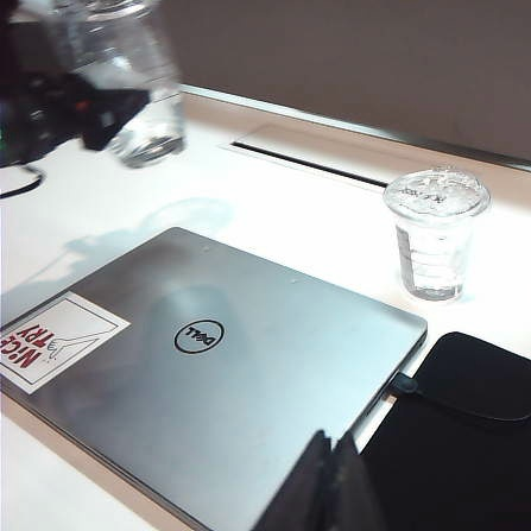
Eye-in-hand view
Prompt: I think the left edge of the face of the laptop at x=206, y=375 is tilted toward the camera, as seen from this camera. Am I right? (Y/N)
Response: N

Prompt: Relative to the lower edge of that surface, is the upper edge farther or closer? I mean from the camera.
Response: farther

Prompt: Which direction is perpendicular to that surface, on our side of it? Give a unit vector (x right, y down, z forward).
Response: x=-0.15, y=-0.80, z=-0.58

